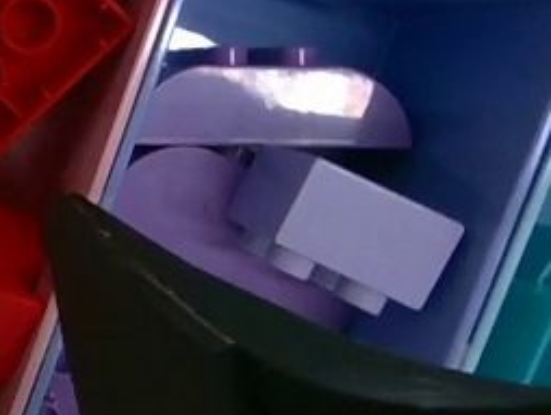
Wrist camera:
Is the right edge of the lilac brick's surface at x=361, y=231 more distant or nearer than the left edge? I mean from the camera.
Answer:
More distant
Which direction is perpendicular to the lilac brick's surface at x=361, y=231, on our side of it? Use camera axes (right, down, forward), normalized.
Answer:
x=0.28, y=0.16, z=-0.95
